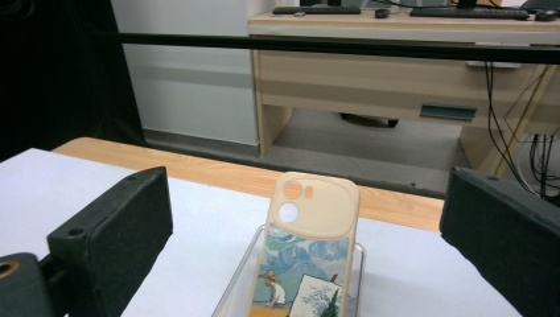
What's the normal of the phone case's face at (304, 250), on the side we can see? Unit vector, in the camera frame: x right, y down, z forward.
[-0.21, -0.36, -0.91]

